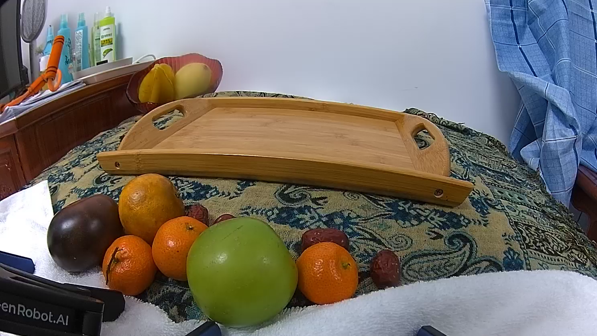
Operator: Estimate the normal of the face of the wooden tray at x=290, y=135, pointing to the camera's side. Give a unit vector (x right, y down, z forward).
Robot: [0.04, -0.91, -0.40]
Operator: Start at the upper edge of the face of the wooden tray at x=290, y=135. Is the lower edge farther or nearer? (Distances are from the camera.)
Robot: nearer
